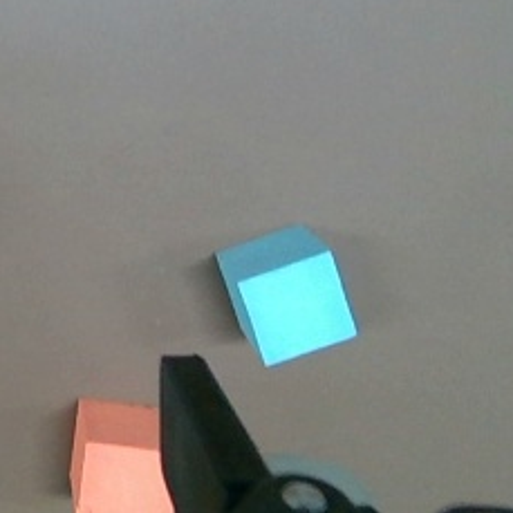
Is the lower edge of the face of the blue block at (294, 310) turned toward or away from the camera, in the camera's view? Away
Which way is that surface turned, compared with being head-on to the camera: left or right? Right
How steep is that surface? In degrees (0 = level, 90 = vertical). 3°
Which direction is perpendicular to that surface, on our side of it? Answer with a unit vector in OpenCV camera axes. (0.24, 0.29, -0.93)
